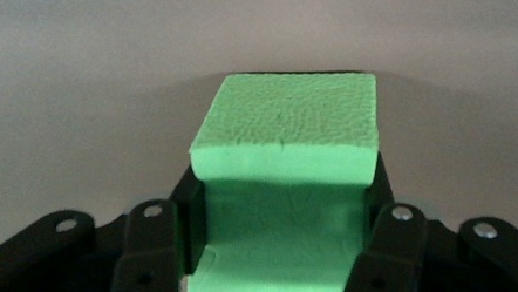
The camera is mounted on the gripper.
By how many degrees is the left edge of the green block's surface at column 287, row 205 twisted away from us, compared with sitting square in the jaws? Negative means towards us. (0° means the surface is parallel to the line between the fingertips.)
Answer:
3
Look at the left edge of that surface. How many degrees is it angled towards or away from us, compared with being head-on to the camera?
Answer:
7° away from us
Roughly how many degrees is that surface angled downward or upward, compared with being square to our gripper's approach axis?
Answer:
6° downward
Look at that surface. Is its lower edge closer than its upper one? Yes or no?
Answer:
no
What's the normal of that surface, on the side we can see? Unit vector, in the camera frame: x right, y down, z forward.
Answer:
[-0.17, 0.46, -0.87]
